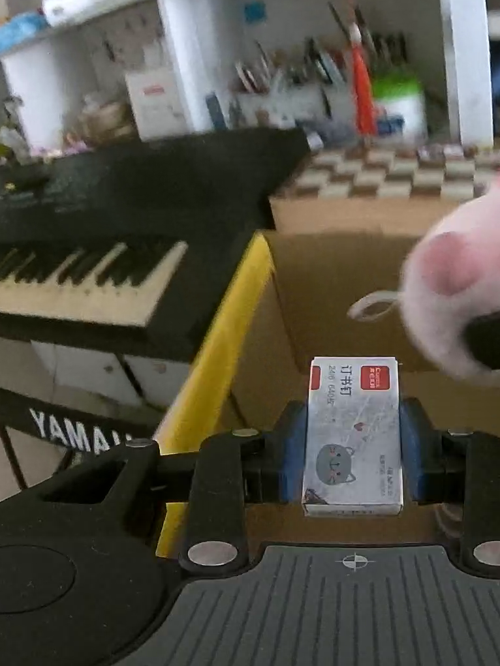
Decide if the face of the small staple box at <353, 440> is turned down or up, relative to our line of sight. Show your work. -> Normal (right, down, forward): x=-0.21, y=-0.63, z=-0.75
Result: up
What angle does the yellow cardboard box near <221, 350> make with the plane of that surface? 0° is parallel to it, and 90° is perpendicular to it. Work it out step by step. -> Ends: lower <178, 460>; upper <269, 241>
Axis, upper to lower (right, down, forward): x=-0.26, y=0.67, z=-0.70
Other normal: x=-0.21, y=-0.63, z=-0.75
Result: 9 degrees
